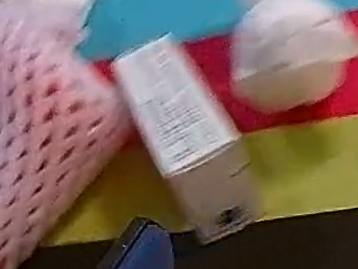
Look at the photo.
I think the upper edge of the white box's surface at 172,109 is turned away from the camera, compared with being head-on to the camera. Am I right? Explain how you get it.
Normal (right, down, forward): x=-0.36, y=-0.69, z=-0.63
Result: yes

